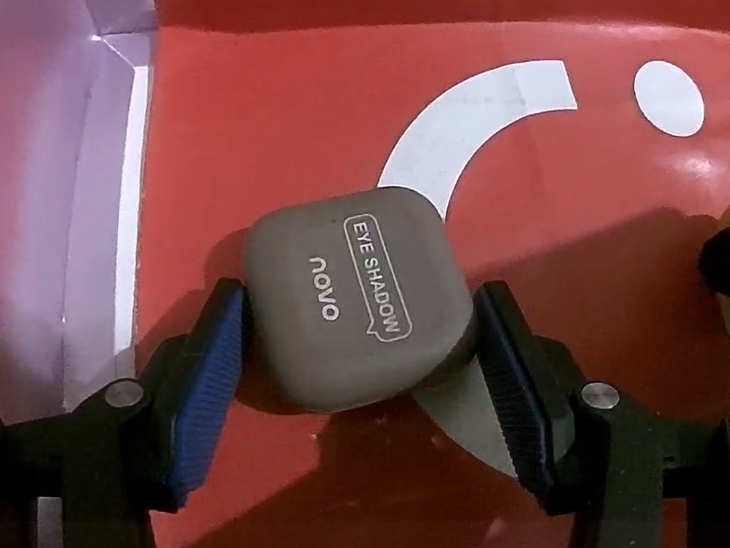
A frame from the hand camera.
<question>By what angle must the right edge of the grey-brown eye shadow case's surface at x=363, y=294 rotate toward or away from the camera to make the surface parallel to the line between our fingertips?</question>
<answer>turn it 4° toward the camera</answer>
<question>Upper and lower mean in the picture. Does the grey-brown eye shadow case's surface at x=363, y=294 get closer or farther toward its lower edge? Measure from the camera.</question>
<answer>closer</answer>
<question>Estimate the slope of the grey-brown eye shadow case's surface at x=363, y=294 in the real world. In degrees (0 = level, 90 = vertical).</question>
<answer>8°</answer>
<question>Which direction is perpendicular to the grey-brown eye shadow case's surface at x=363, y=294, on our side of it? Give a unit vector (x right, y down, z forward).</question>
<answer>x=0.09, y=-0.44, z=-0.89</answer>
